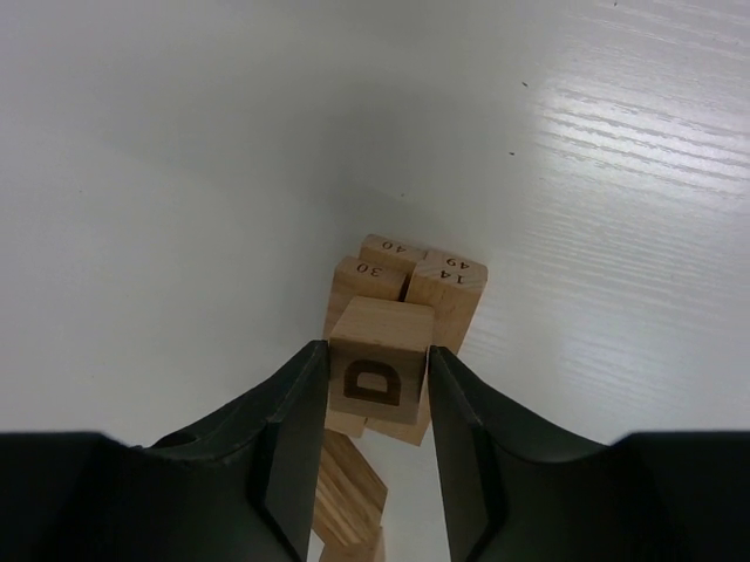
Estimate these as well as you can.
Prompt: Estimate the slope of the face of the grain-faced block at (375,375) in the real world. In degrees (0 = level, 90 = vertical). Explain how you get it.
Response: Normal (right, down, forward): [-0.19, 0.40, -0.89]
Up: [-0.23, 0.40, -0.89]
Result: 2 degrees

